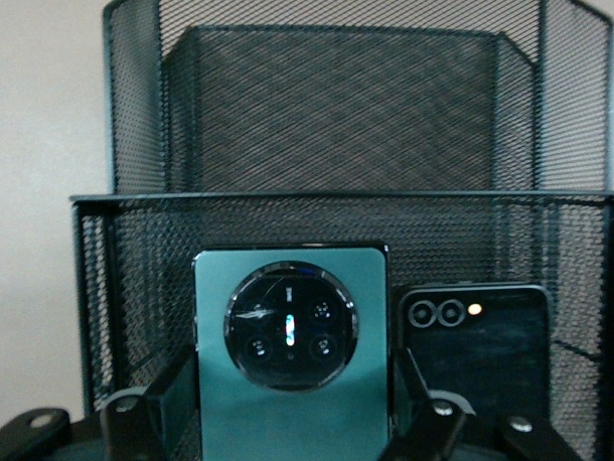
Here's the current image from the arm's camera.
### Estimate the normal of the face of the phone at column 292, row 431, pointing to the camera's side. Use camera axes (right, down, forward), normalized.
[-0.05, 0.09, -0.99]

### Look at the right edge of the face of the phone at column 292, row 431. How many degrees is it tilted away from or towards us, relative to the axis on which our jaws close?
1 degree towards

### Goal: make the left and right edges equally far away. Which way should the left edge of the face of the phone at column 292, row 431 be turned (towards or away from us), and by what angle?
turn it 5 degrees towards us

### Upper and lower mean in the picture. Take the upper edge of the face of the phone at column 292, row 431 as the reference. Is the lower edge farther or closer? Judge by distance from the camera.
farther

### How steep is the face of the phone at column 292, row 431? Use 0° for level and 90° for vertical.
3 degrees

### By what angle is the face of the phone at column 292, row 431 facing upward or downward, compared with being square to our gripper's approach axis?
3 degrees up

